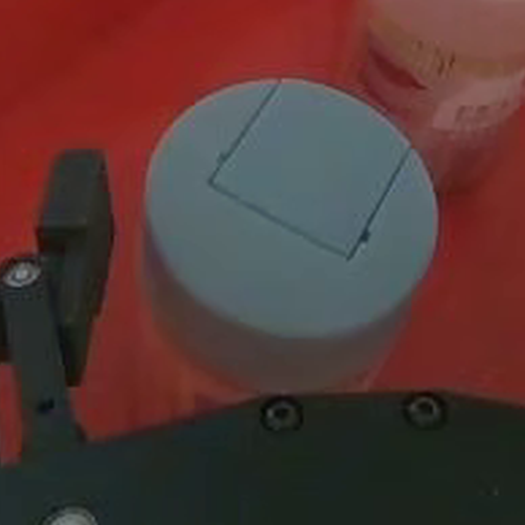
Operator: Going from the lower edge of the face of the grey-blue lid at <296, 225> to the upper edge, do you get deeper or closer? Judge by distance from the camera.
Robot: deeper
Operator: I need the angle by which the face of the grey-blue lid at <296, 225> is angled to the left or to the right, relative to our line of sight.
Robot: 6 degrees right
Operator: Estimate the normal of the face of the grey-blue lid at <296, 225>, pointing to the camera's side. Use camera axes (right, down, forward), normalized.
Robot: [0.06, -0.47, -0.88]
